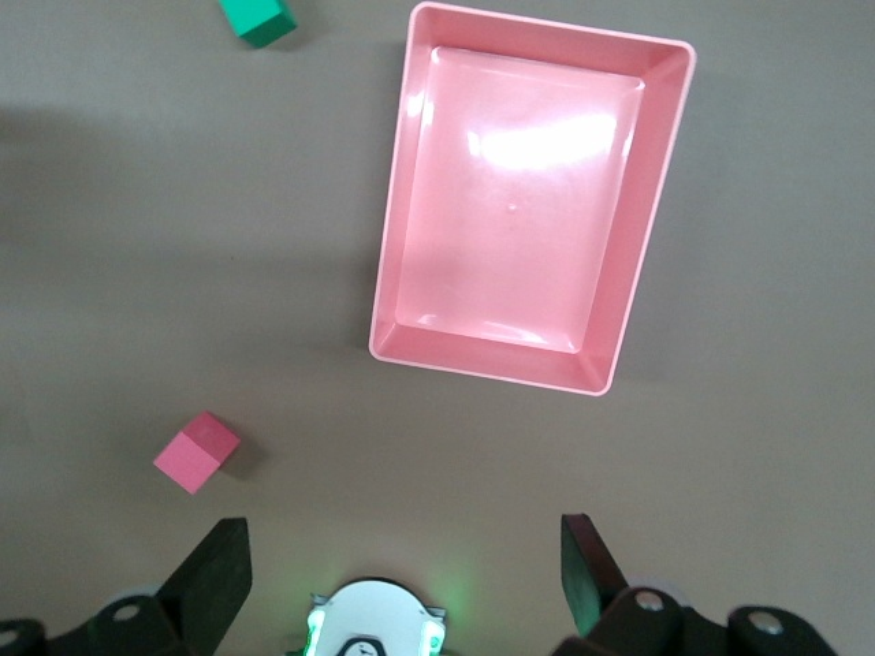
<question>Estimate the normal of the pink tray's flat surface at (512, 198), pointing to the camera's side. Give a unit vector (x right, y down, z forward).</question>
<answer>x=-0.08, y=0.29, z=-0.95</answer>
